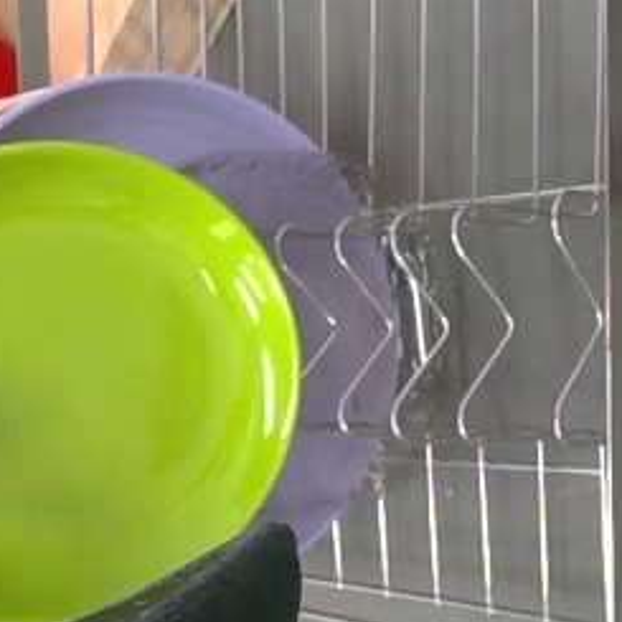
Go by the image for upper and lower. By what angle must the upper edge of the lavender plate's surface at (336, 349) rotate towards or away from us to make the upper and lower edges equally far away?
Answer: turn it towards us by 1°
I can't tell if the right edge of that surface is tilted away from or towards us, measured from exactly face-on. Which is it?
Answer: away from us
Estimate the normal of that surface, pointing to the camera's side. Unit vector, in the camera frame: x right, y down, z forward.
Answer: x=0.67, y=-0.04, z=-0.74
